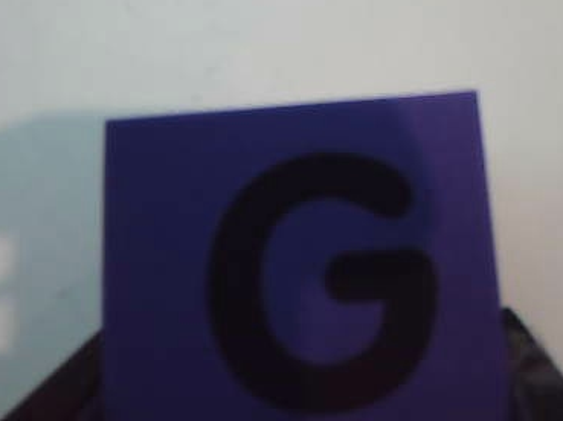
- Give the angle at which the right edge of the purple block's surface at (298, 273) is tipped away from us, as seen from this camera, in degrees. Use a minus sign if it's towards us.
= -6
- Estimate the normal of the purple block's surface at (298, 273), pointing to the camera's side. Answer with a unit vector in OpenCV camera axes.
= (-0.14, 0.00, -0.99)
